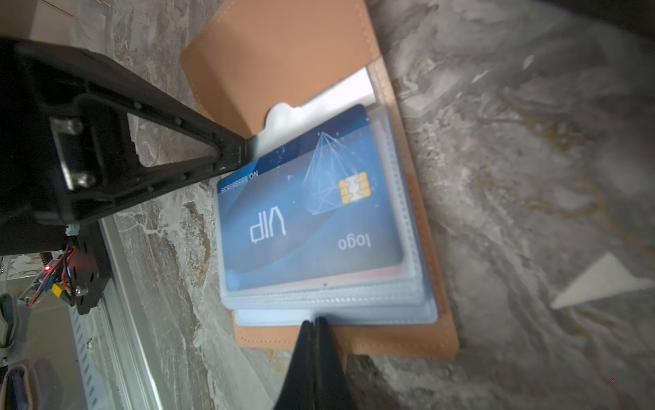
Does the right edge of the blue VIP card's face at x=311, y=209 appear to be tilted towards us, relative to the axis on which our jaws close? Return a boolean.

True

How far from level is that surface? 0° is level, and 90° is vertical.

2 deg.

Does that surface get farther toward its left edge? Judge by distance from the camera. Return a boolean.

True

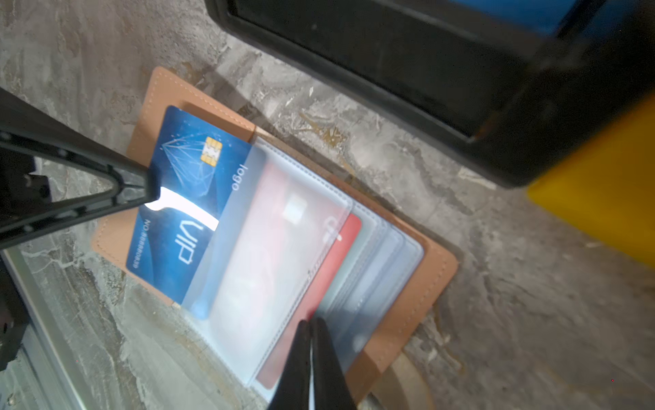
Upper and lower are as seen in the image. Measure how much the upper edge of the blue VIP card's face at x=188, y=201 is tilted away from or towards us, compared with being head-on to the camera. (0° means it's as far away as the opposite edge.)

Towards us by 9 deg.

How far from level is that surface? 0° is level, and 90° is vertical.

12 deg.

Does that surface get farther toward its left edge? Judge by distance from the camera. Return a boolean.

True

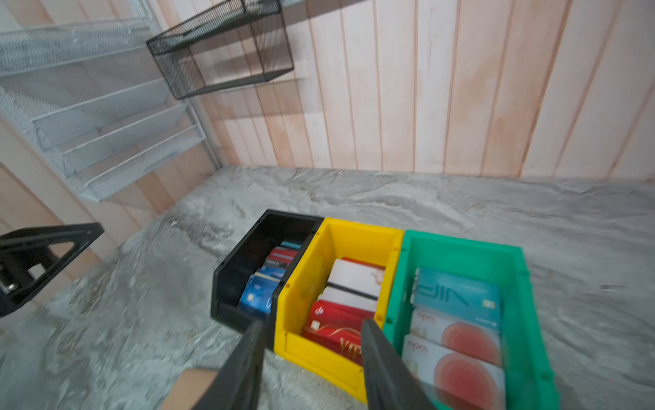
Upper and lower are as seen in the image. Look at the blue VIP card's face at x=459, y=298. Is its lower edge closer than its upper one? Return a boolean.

True

